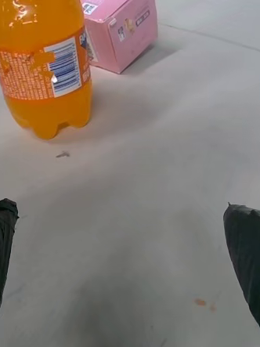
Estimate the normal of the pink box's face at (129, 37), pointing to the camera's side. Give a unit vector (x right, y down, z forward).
[0.77, 0.36, -0.53]
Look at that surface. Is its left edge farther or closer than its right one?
Closer.
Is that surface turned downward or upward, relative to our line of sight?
Down.
